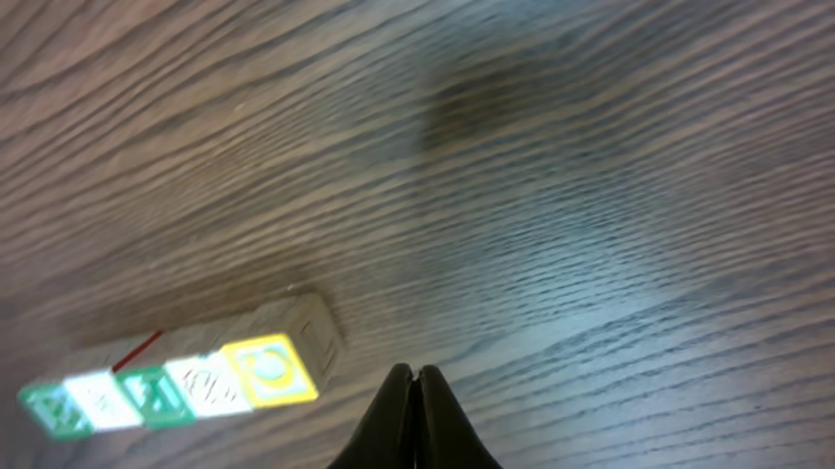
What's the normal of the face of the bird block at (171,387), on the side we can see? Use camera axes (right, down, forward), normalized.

(-0.20, 0.36, -0.91)

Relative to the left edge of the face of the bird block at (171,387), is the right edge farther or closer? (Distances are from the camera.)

closer

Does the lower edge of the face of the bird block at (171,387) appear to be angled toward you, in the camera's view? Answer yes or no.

no

